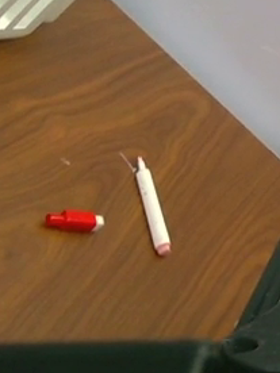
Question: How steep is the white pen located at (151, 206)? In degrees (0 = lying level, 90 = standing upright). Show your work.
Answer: Ends: lower (165, 255); upper (138, 157)
Axis, upper to lower (right, down, forward): [0.19, 0.77, -0.61]
Up: [0.52, -0.59, -0.62]
Result: 1°.

